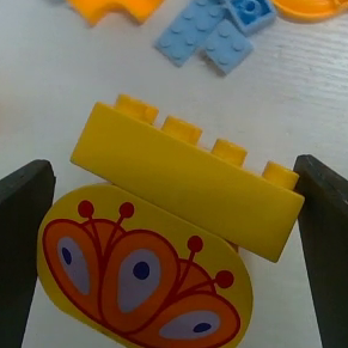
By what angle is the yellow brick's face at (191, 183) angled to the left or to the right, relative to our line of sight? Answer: 8° left.
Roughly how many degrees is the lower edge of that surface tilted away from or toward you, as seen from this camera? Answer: 5° away.
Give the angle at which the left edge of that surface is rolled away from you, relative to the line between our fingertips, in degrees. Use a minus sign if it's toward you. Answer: 7
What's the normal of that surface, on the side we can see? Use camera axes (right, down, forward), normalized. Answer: x=-0.17, y=0.07, z=-0.98
